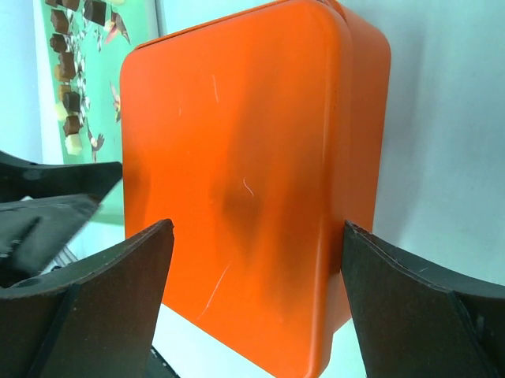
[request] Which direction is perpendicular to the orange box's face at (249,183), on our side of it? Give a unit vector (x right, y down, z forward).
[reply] [-0.67, 0.12, -0.73]
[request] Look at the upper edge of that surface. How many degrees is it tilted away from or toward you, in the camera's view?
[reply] 8 degrees toward me
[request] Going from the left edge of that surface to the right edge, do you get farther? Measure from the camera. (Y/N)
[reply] N
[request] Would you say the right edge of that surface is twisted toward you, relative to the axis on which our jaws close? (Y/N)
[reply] Y
